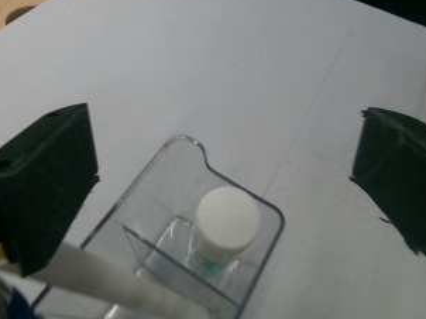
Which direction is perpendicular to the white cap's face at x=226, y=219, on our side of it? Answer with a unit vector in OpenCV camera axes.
(0.09, -0.50, -0.86)
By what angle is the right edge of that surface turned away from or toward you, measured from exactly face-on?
Away by 8 degrees.
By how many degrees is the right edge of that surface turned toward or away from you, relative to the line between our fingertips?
Away by 4 degrees.
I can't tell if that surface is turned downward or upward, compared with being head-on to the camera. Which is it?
Up.
